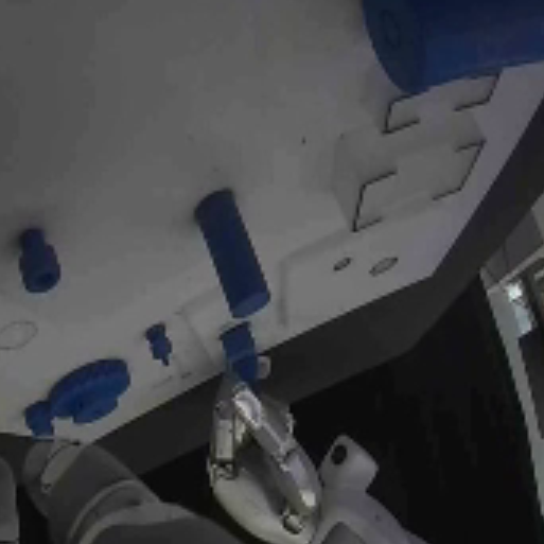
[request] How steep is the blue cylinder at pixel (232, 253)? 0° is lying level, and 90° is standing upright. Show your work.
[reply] Ends: lower (254, 312); upper (209, 195)
Axis, upper to lower (right, down, forward): [0.39, 0.85, -0.35]
Up: [0.39, 0.85, -0.35]
Result: 90°
